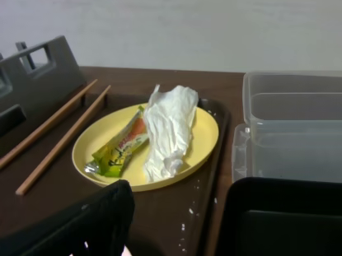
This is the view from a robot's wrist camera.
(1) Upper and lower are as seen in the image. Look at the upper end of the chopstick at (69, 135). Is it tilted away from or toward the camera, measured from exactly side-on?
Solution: Away
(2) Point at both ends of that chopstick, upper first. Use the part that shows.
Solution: (111, 86) and (17, 194)
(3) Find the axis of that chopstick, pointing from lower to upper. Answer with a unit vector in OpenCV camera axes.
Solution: [0.20, -0.60, 0.78]
